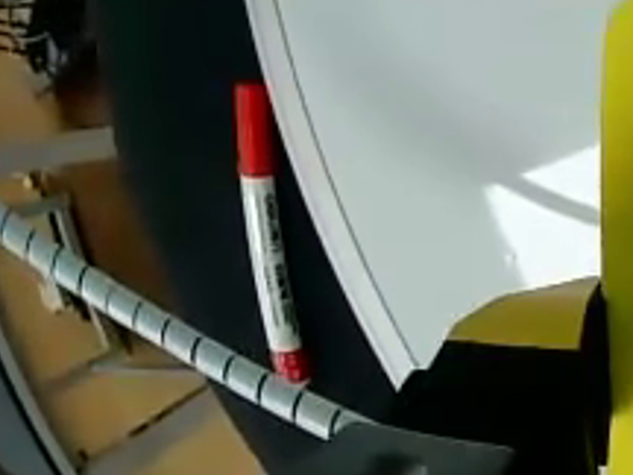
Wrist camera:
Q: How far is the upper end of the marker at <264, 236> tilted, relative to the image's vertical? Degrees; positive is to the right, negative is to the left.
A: -8
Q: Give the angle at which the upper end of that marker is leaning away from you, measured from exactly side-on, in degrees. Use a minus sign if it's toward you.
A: -19
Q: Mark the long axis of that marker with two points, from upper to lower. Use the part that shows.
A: <251, 86> and <295, 383>
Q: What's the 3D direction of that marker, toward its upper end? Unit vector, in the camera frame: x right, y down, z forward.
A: x=-0.08, y=-0.94, z=-0.32
